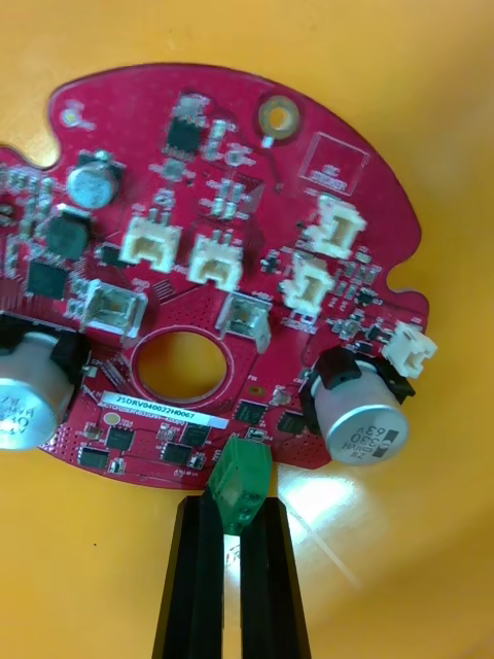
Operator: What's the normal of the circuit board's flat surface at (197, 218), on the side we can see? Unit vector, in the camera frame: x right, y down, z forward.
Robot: x=0.06, y=0.42, z=-0.91
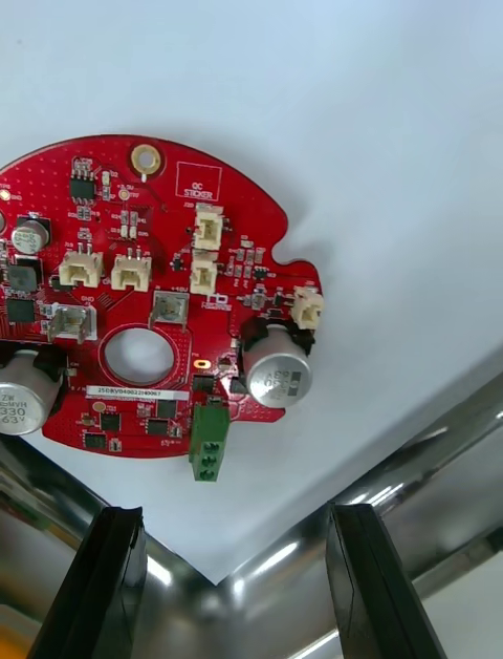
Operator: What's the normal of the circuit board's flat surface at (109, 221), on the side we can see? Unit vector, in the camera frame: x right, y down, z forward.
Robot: x=0.11, y=0.49, z=-0.86
